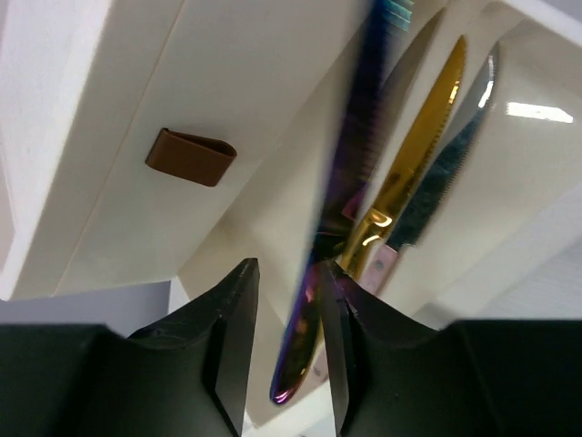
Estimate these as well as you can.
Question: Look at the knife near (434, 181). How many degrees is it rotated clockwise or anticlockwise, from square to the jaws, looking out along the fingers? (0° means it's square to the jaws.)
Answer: 27° clockwise

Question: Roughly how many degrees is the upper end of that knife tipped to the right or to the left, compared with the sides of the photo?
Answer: 30° to the right

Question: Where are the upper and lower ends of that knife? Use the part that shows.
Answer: (509, 48) and (370, 292)

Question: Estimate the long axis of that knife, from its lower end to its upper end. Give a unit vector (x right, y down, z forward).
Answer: [0.39, -0.86, -0.32]

